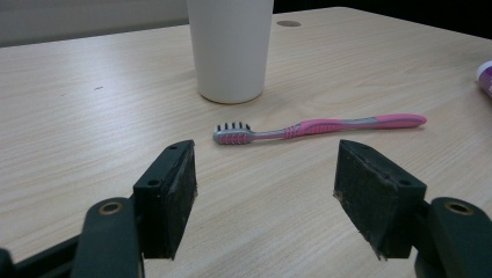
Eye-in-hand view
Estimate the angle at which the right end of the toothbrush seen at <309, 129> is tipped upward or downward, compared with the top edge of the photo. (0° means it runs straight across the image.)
6 deg upward
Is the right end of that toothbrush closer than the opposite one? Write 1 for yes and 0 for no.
0
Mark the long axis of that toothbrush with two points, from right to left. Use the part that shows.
<426, 116> and <213, 139>
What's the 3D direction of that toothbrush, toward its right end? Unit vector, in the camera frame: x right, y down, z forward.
[0.98, -0.11, 0.17]
